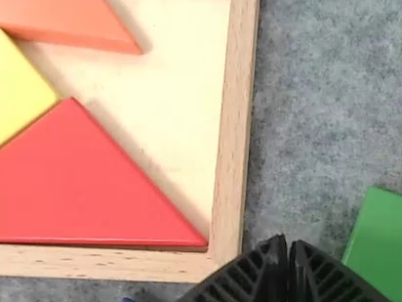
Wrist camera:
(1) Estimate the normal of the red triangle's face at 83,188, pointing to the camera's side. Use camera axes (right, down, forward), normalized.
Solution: x=-0.17, y=-0.28, z=-0.94
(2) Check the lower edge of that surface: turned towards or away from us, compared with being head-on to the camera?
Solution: Towards us
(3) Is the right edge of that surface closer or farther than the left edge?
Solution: Closer
